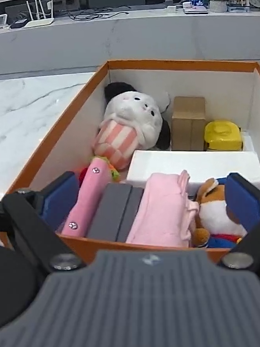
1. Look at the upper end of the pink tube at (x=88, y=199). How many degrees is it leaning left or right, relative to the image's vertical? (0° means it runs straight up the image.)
right by 21 degrees
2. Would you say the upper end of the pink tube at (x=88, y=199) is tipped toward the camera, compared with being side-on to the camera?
nope
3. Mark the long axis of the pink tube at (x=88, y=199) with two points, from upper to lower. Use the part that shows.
(x=104, y=159) and (x=73, y=239)
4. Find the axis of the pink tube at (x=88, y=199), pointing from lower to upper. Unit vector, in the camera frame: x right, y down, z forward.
[0.18, -0.66, 0.73]
